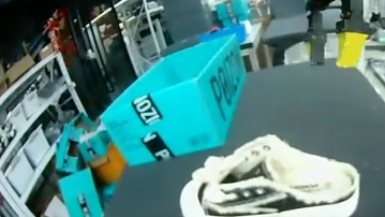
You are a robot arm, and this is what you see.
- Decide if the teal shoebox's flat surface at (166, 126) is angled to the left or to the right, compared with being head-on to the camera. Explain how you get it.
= Normal (right, down, forward): (-0.29, 0.50, -0.82)
Result: To the left
